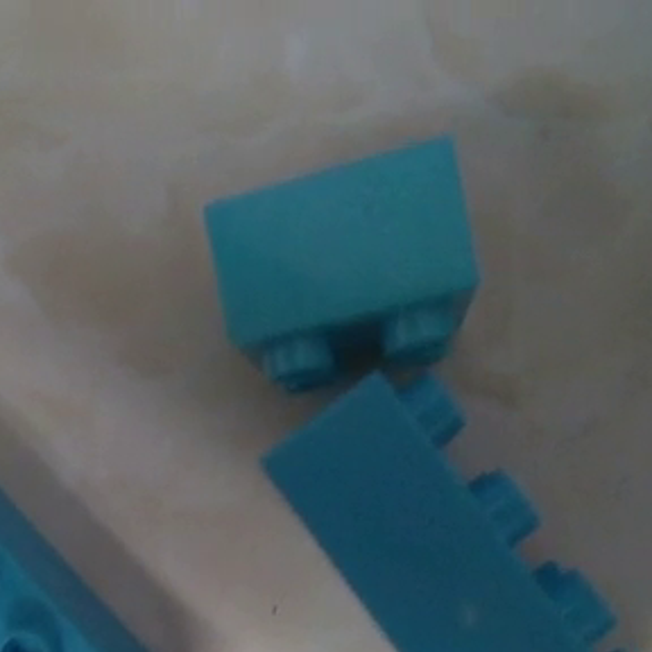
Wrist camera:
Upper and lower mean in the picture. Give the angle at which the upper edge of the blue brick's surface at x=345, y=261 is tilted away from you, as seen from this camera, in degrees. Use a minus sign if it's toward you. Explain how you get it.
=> Normal (right, down, forward): [-0.08, -0.16, -0.98]
Result: 13
